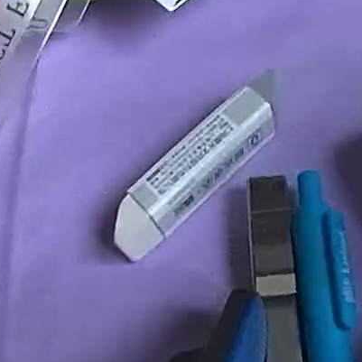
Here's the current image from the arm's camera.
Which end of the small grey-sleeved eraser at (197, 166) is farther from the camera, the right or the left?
Right
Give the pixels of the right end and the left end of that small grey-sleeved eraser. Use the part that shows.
(282, 87) and (116, 248)
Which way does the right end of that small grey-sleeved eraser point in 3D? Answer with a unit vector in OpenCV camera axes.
x=0.72, y=-0.68, z=0.14
